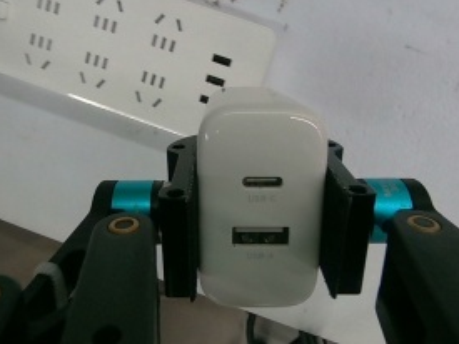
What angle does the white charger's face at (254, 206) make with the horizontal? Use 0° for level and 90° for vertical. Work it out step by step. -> Normal (right, down, forward): x=0.03, y=0.33, z=-0.95
Up: x=-0.09, y=0.27, z=-0.96
Result: 7 deg
